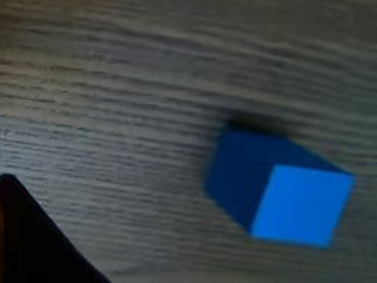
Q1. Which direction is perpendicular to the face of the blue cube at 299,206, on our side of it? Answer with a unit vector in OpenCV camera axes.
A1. (0.45, 0.38, -0.80)

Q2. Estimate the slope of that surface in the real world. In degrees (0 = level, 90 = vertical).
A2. 2 degrees

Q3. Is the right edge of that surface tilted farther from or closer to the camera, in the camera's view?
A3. farther

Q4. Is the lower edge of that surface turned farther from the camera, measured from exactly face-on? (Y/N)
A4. Y

